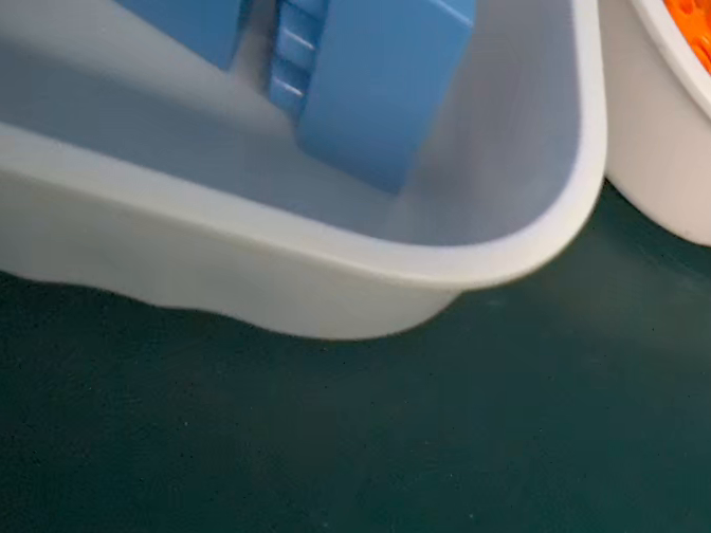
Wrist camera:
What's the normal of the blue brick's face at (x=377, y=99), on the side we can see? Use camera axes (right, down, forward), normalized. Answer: (-0.23, 0.85, -0.48)
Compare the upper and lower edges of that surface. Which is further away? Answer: Lower.
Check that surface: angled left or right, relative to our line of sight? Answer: Left.
